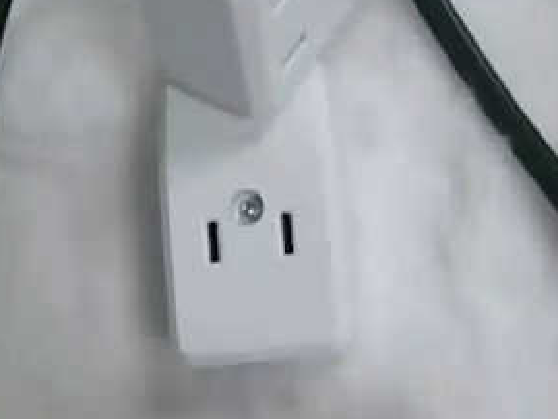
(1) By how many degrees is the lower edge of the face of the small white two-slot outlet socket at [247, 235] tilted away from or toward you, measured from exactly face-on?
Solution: 5 degrees toward me
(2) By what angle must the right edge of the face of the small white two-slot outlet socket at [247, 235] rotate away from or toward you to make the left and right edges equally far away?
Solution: turn it 13 degrees away from me
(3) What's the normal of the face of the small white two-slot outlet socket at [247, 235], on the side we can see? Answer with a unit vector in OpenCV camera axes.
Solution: (-0.20, -0.12, -0.97)
